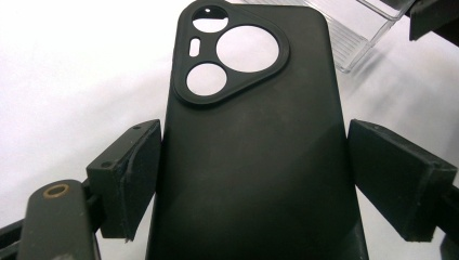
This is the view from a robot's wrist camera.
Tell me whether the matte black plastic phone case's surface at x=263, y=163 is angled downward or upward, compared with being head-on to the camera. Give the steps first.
Normal (right, down, forward): (0.02, -0.36, -0.93)
Result: Up
